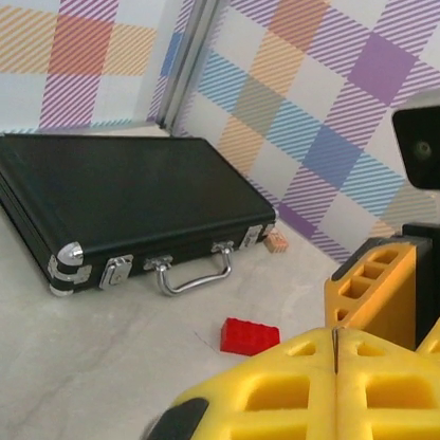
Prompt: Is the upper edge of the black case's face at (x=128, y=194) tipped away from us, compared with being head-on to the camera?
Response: yes

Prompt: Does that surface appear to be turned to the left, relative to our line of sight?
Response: no

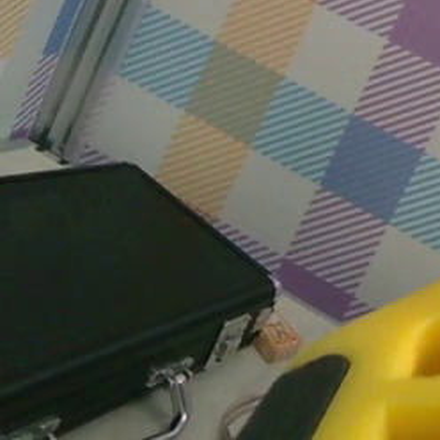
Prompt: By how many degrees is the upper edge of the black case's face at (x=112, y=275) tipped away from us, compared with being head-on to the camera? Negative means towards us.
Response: 55

